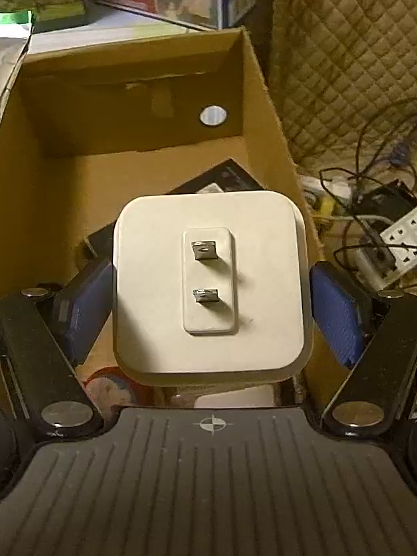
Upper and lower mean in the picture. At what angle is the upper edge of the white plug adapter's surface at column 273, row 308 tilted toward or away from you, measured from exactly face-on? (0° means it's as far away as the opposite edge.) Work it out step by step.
Normal (right, down, forward): (-0.04, -0.22, -0.97)
Result: Away by 9 degrees
